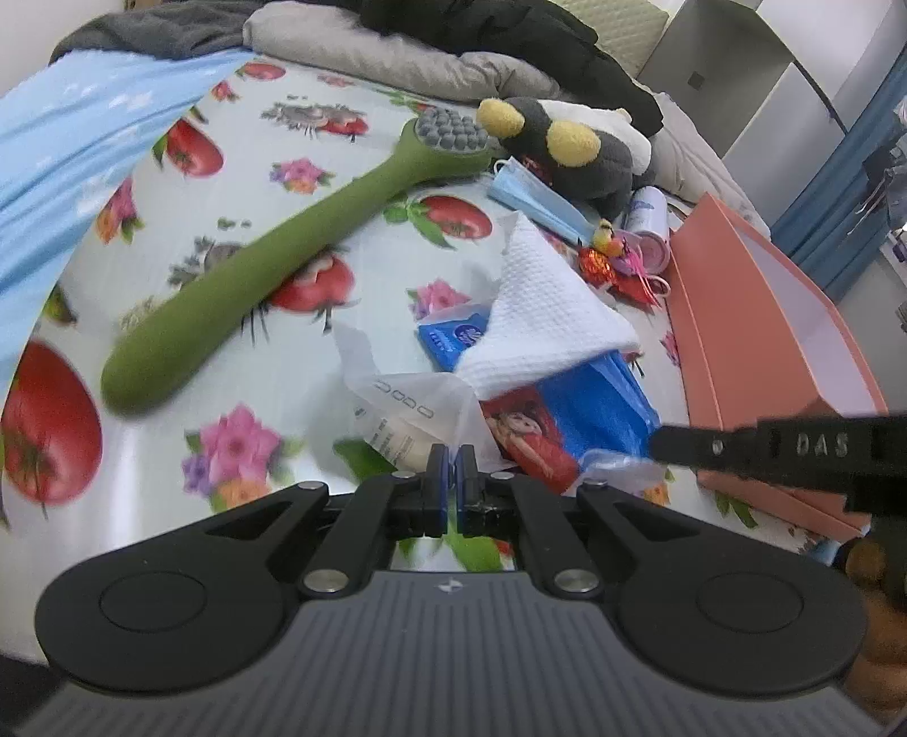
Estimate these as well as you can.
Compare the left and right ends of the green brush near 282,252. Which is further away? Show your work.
Ends: right 480,123; left 111,411
Axis, left to right (right, down, forward): [0.36, -0.66, 0.66]
Result: right
